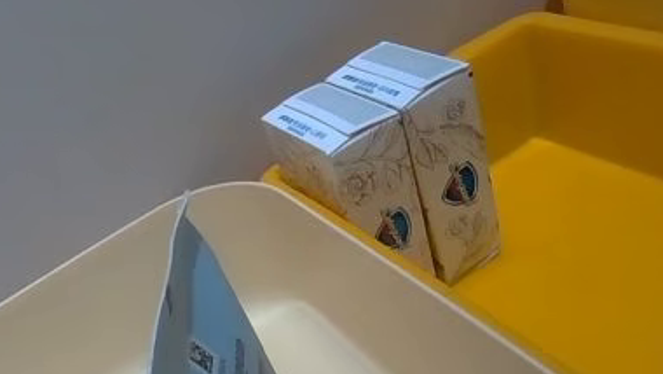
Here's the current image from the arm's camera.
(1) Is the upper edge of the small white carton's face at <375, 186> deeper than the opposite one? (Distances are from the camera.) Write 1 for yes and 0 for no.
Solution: 0
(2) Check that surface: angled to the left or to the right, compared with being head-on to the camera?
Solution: right
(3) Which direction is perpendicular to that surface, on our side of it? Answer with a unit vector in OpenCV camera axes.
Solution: x=0.49, y=0.32, z=-0.81
